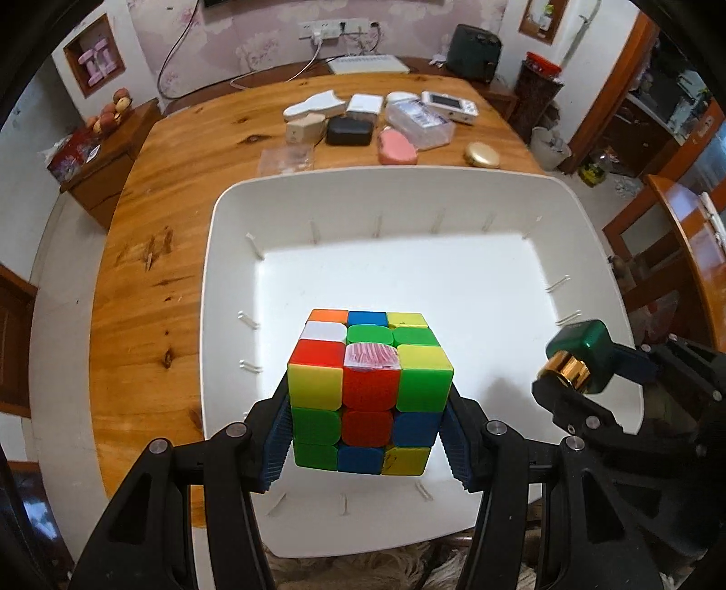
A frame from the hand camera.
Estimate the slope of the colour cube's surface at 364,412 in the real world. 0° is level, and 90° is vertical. 37°
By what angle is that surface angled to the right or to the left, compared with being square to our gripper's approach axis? left by 1°
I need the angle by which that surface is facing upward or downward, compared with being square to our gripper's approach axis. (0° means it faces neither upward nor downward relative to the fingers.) down by 1°
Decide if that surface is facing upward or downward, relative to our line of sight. down
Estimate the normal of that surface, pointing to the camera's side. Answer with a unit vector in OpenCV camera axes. [-0.01, 0.26, -0.97]
